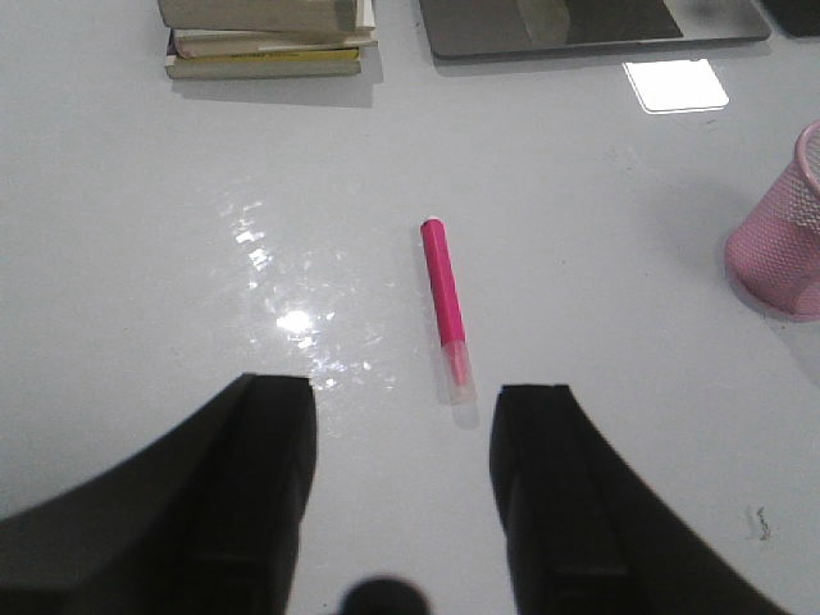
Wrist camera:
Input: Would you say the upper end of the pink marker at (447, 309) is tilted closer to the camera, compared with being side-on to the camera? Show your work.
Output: Ends: upper (429, 218); lower (465, 402)
Axis, lower to upper (right, down, forward): [-0.14, -0.89, 0.43]
Result: no
